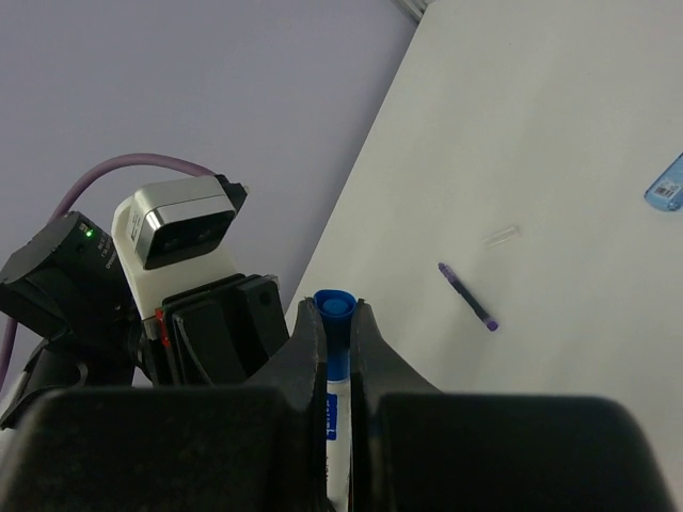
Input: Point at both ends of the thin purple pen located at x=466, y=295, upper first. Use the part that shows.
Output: x=438, y=263 and x=496, y=329
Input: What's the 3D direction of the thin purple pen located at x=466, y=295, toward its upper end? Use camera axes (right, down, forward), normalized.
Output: (-0.27, -0.52, 0.81)
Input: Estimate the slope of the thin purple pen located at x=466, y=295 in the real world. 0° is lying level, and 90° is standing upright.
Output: 1°
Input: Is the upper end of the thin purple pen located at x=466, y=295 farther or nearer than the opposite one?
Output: farther
